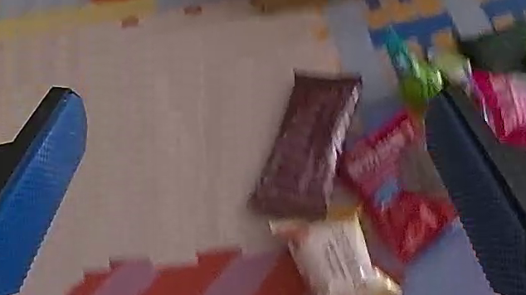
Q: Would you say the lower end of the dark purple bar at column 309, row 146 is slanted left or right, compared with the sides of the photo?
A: Left
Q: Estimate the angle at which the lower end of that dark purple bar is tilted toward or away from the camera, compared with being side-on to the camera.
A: 26 degrees toward the camera
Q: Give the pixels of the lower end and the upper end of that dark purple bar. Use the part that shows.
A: column 285, row 225 and column 332, row 67
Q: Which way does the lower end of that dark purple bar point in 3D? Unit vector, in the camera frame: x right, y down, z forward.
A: (-0.30, 0.87, -0.40)
